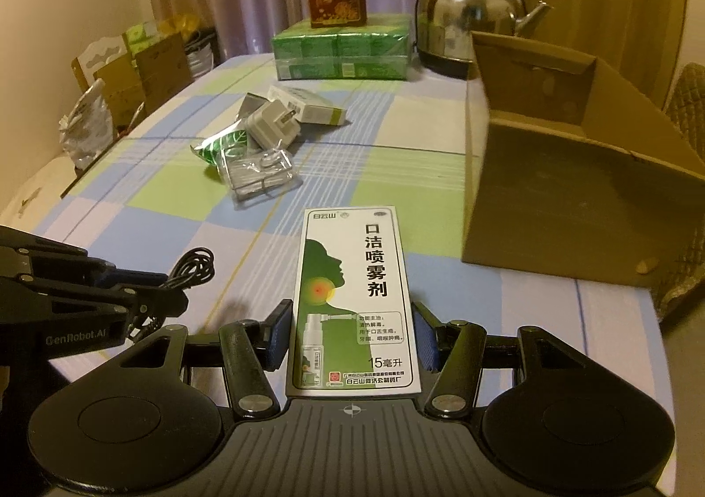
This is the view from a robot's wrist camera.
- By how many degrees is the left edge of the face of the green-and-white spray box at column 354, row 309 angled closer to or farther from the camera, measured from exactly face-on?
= 2° farther from the camera
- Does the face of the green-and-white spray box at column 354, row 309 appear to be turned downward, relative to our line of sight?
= nope
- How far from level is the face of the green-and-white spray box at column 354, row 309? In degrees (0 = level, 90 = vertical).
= 1°
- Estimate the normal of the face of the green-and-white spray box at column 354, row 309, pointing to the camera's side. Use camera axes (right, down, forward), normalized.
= [-0.04, -0.67, -0.74]
